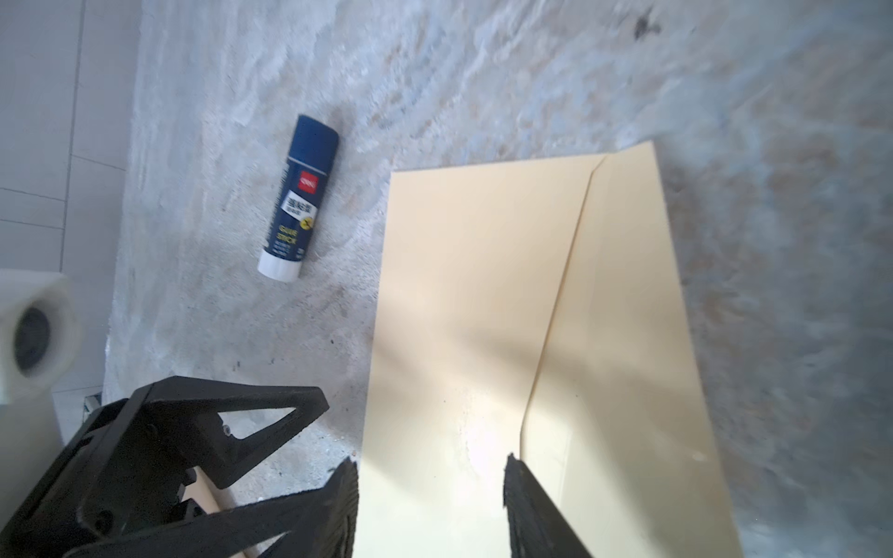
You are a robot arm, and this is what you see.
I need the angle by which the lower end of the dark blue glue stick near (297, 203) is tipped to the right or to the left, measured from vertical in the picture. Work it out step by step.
Ends: lower (277, 280); upper (318, 121)
Result: To the left by 15°

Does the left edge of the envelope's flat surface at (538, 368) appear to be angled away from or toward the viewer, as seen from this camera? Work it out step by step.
Normal (right, down, forward): x=-0.49, y=-0.08, z=-0.87
Result: Away from the viewer

